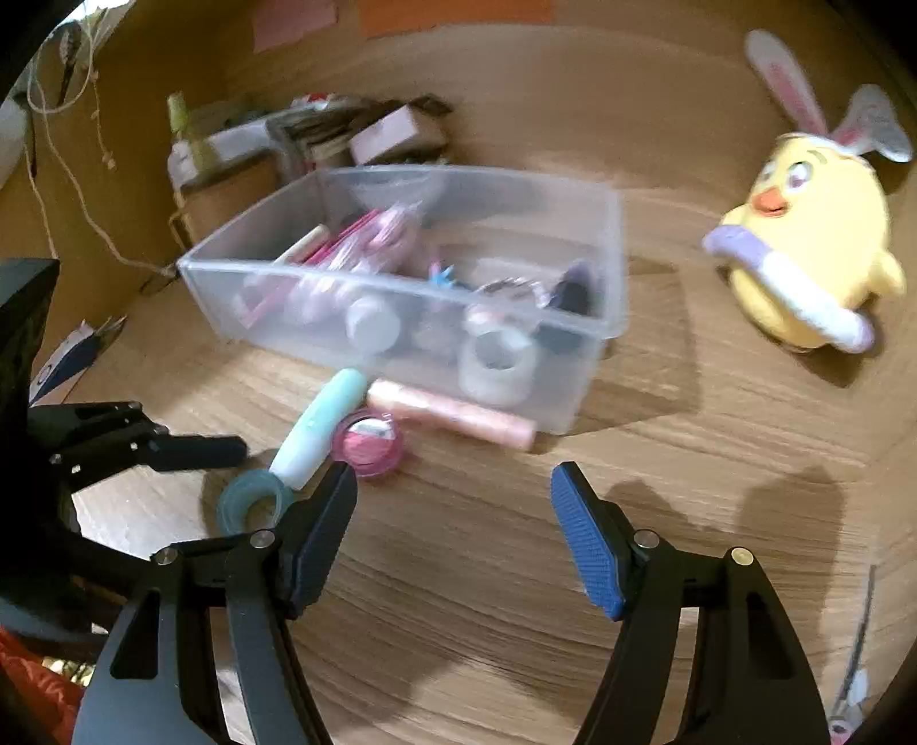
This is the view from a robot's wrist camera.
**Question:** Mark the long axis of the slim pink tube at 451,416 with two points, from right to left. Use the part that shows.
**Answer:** 534,438 and 368,392

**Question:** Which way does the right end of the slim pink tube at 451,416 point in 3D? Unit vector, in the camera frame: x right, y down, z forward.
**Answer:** [0.94, 0.23, -0.25]

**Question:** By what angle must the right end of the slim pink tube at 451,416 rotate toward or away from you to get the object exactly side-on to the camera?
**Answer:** turn it away from me by 15 degrees

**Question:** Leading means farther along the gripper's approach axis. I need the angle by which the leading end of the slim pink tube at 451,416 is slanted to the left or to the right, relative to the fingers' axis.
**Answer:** left by 71 degrees

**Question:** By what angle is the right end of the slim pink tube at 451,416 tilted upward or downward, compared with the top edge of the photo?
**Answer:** down by 16 degrees

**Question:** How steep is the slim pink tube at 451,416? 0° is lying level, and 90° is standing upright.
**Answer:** 1 degree

